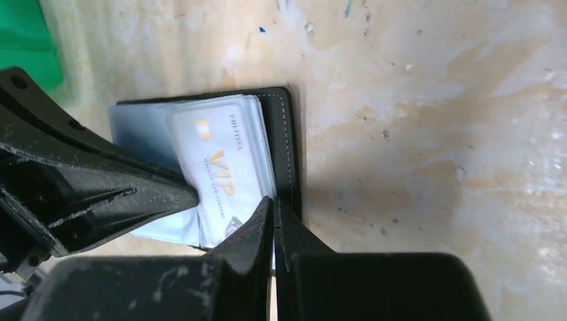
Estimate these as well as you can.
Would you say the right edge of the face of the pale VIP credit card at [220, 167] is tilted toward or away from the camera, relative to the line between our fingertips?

toward

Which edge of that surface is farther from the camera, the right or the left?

the left edge

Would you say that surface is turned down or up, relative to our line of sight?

down

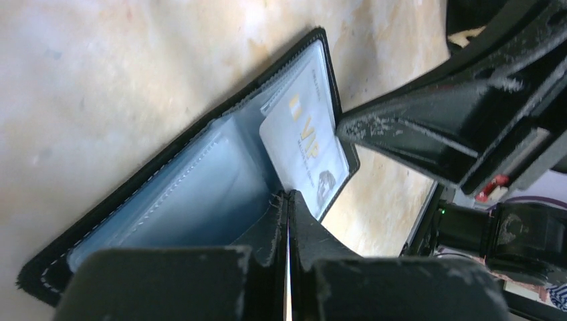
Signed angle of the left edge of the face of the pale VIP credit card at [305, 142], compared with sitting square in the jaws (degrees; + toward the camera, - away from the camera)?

49

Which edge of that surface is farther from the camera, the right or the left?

the right edge

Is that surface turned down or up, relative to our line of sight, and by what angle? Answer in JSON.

{"direction": "down", "degrees": 10}

